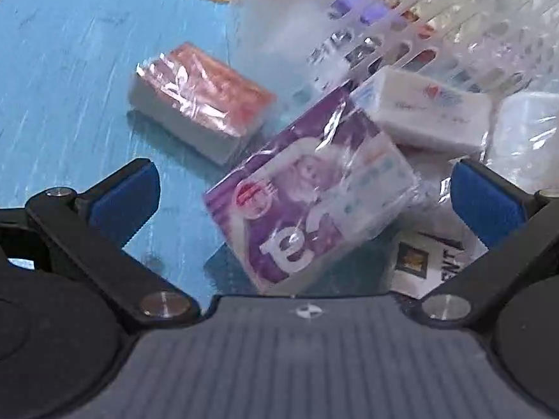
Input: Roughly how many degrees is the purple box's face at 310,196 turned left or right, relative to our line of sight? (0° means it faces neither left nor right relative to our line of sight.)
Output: Left by 11°
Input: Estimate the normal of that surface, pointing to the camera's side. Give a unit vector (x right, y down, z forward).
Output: (-0.25, -0.06, -0.97)
